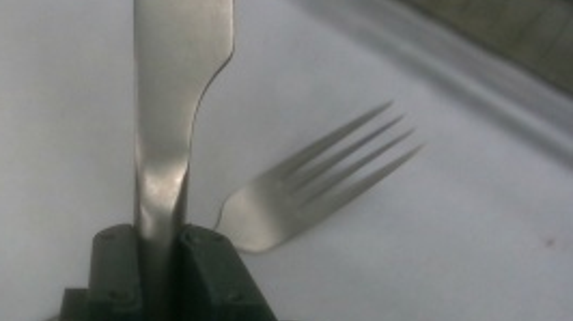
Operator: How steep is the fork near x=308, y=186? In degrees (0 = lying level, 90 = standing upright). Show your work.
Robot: Ends: right x=411, y=128; left x=220, y=236
Axis, left to right (right, down, forward): x=0.79, y=-0.45, z=0.42
Up: x=0.28, y=-0.33, z=-0.90
Result: 0°.
